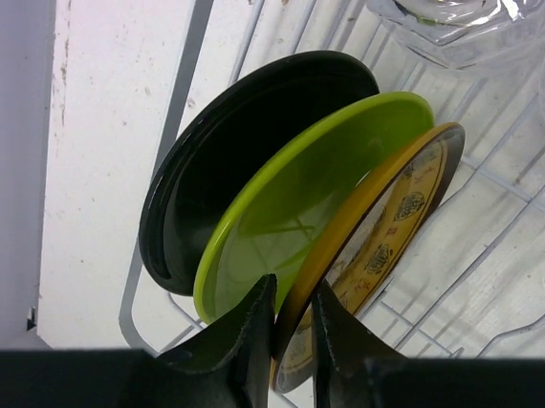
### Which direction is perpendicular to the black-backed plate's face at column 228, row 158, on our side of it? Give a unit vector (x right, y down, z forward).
x=0.53, y=0.59, z=-0.61

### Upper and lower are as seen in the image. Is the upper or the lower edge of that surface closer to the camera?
The upper edge.

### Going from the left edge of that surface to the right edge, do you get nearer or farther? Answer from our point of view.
Farther.

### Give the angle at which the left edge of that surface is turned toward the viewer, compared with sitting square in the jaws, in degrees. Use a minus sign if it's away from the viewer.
36

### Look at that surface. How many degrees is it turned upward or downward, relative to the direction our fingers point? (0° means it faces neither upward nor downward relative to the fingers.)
3 degrees downward.

